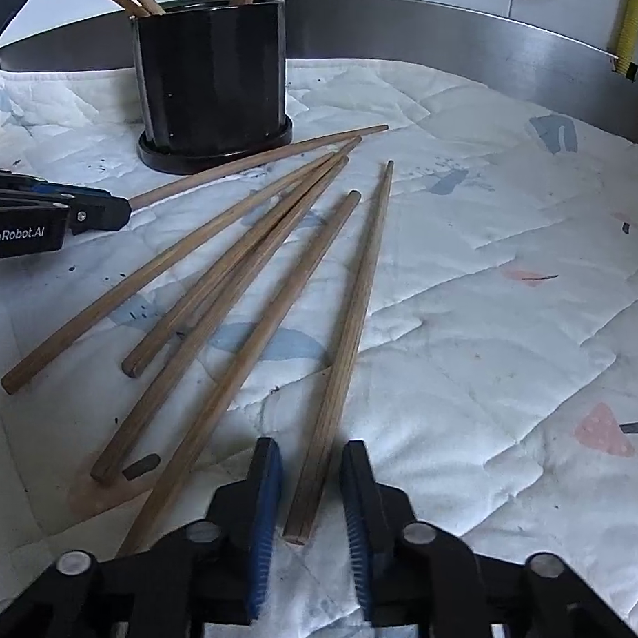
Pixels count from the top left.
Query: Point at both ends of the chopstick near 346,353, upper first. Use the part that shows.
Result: 391,160 and 294,544
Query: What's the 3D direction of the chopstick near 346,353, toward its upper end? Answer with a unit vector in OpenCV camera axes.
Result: [0.23, -0.69, 0.69]
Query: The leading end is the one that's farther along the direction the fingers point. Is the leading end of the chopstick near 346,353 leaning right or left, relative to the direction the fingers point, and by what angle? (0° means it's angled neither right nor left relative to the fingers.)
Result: 17° right
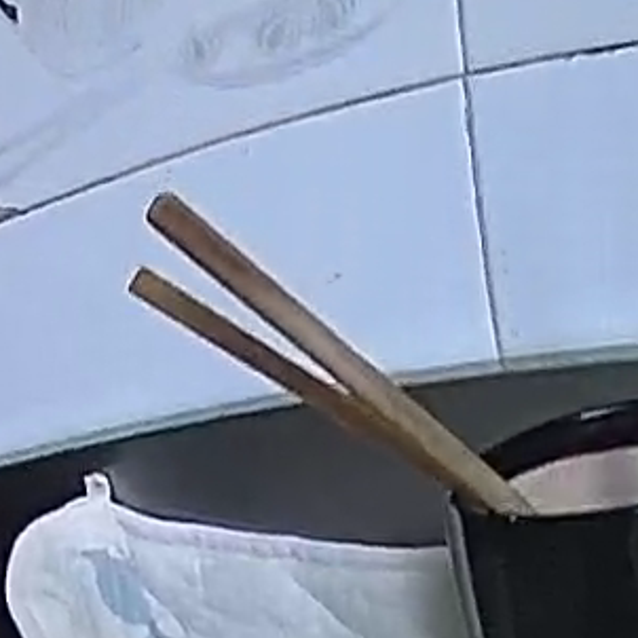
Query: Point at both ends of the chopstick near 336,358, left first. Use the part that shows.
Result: 155,197 and 521,521
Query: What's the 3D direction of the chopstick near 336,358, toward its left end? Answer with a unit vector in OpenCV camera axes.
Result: [-0.66, -0.59, -0.47]
